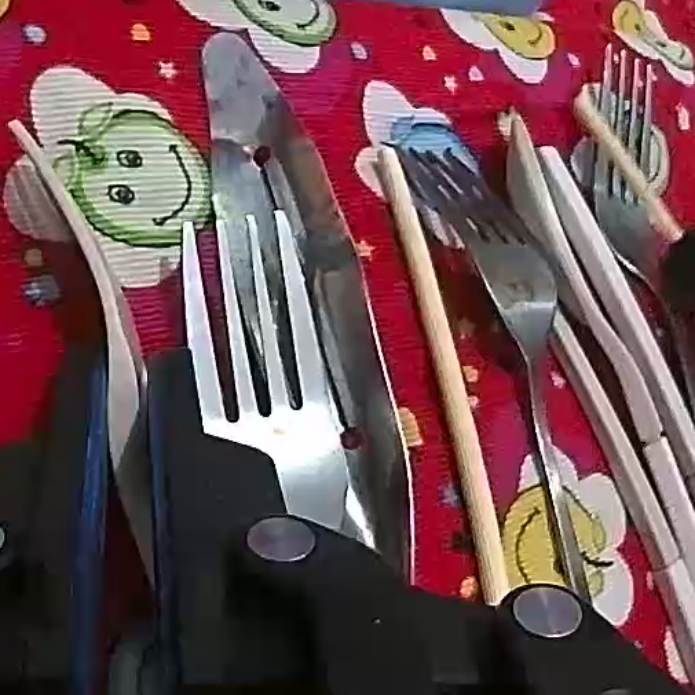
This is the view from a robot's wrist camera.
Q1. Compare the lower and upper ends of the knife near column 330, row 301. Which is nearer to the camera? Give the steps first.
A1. Ends: upper column 232, row 29; lower column 418, row 575
Axis, lower to upper (right, down, forward): x=-0.32, y=-0.92, z=0.24
Result: the lower end

